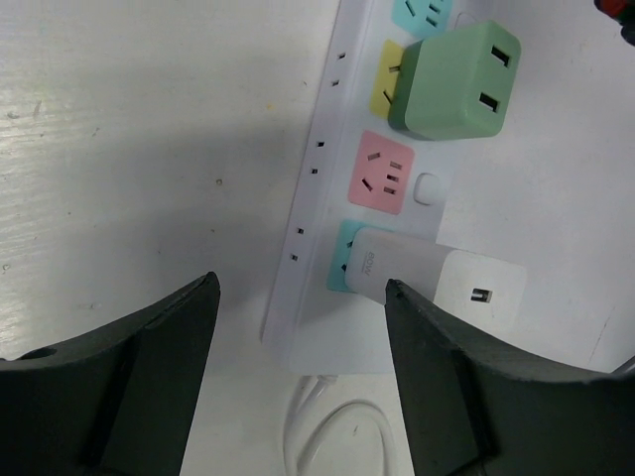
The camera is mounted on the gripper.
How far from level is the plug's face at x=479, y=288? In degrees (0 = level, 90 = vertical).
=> 2°
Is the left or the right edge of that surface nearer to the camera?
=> the left edge
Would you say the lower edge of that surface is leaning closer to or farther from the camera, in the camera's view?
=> farther from the camera
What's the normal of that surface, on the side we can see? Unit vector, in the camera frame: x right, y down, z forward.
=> [0.46, 0.17, -0.87]
